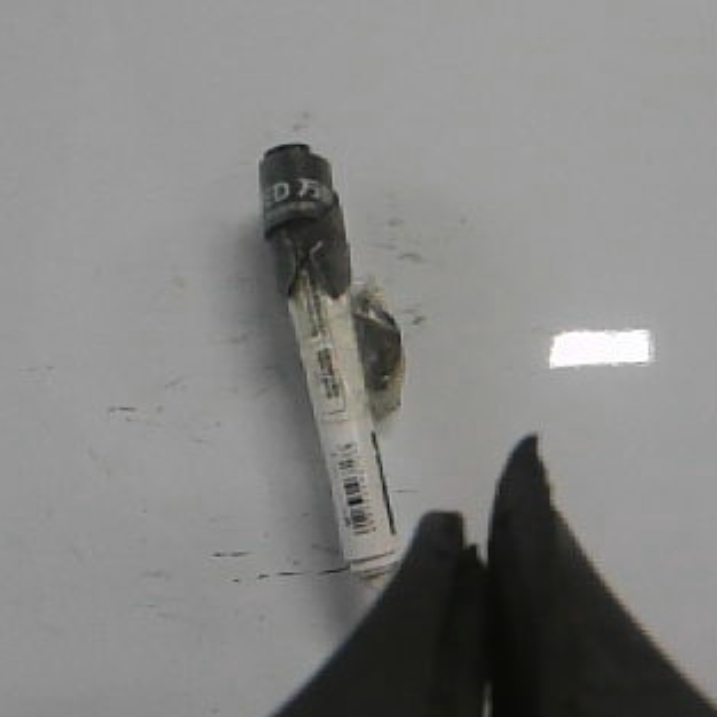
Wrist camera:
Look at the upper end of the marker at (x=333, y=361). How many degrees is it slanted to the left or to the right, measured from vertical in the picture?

Left by 12°

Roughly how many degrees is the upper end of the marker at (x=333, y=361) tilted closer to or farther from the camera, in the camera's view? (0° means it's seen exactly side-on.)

Farther by 1°

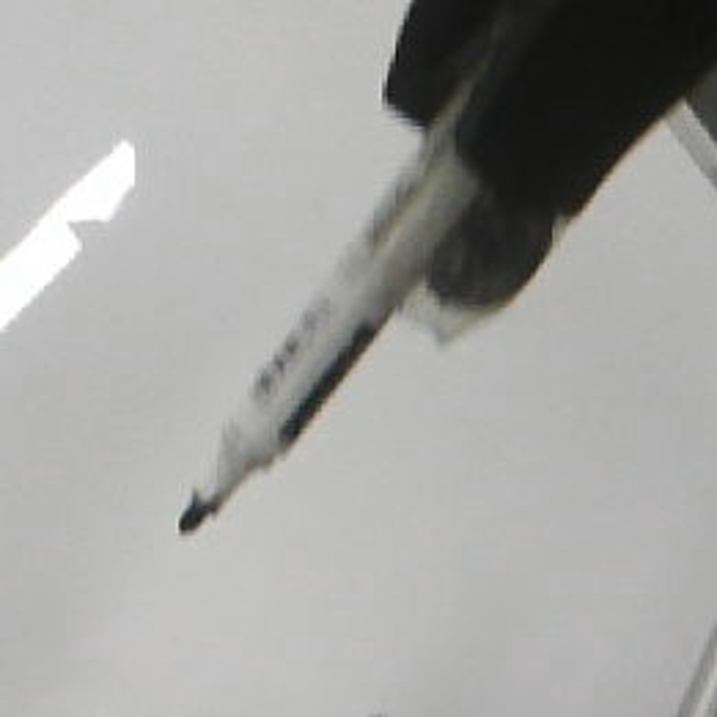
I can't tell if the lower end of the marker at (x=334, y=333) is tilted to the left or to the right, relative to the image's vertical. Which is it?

Left

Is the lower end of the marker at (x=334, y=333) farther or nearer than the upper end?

Farther

